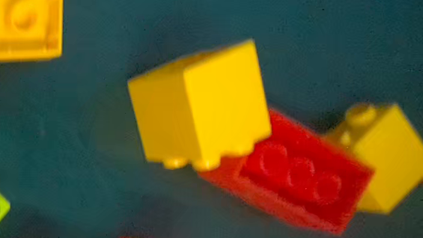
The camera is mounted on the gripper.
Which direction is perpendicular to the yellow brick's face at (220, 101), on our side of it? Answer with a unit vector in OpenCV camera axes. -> (0.69, 0.03, -0.72)
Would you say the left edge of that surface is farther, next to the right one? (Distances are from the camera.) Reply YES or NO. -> NO
